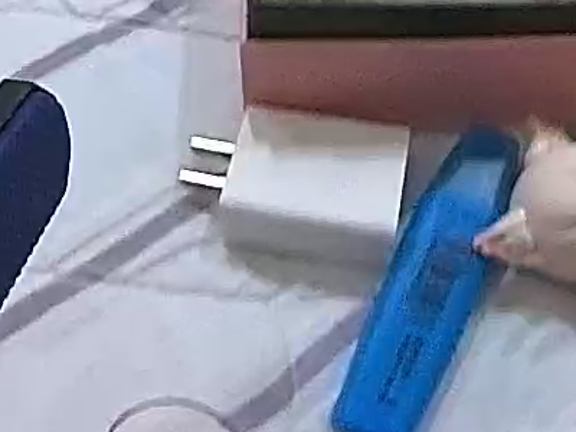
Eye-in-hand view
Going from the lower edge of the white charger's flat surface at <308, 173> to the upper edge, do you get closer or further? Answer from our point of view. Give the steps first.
Normal (right, down, forward): (-0.01, -0.51, -0.86)
Result: further

